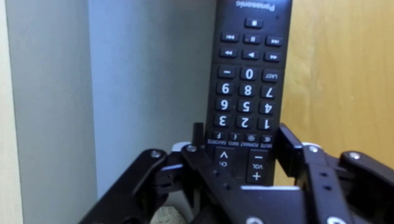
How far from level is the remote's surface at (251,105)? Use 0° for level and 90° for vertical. 6 deg.
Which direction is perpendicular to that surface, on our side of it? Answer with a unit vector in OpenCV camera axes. [0.03, 0.02, -1.00]
